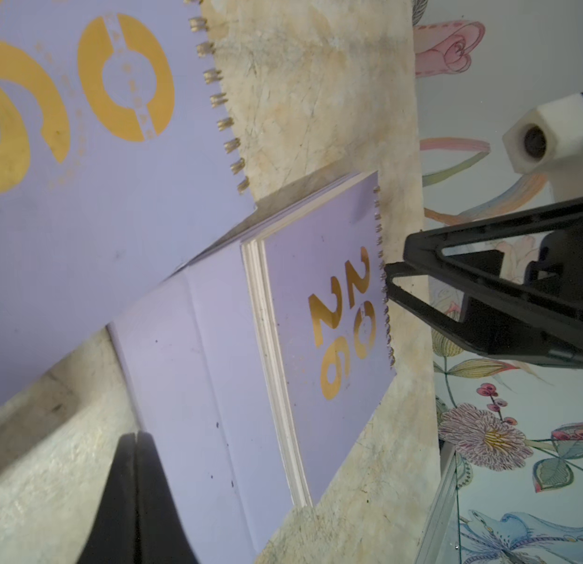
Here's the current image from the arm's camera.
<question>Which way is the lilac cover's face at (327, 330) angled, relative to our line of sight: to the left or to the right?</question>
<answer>To the right</answer>
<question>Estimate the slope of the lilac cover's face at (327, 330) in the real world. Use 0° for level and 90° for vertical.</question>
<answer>0 degrees</answer>
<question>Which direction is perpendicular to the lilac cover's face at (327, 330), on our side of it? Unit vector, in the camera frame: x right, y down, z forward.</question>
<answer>(0.87, 0.06, -0.49)</answer>
